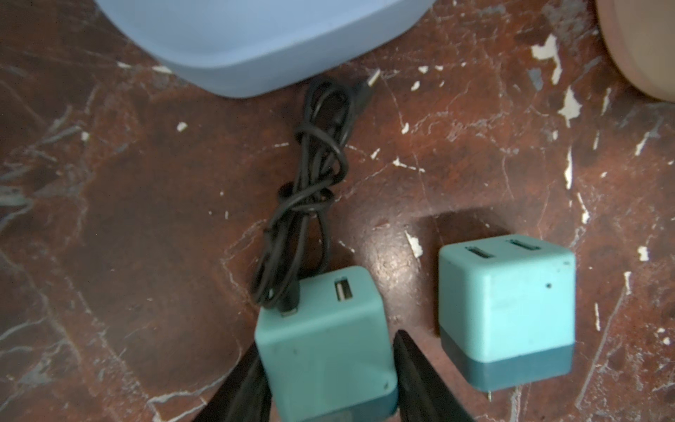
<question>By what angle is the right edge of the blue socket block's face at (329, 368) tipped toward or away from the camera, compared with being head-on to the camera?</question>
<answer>away by 6 degrees</answer>
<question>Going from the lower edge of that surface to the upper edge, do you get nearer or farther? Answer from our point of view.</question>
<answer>nearer</answer>
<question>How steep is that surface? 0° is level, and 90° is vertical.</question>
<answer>2 degrees</answer>
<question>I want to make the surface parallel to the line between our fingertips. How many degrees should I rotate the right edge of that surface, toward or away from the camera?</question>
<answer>turn it toward the camera by 5 degrees</answer>
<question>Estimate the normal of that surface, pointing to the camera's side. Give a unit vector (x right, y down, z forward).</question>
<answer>(0.10, 0.17, -0.98)</answer>
